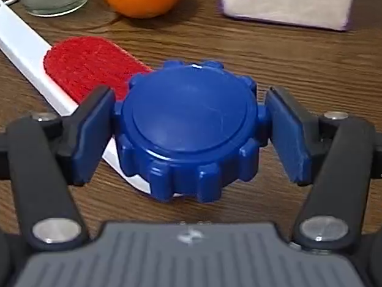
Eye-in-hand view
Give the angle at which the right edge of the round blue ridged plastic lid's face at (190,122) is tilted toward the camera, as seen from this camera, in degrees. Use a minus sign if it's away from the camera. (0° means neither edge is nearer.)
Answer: -1
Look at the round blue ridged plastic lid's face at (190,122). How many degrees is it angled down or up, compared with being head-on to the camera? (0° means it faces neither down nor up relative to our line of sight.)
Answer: up by 36°
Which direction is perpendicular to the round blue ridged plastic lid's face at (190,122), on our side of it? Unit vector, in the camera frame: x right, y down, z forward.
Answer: x=0.01, y=-0.55, z=-0.84
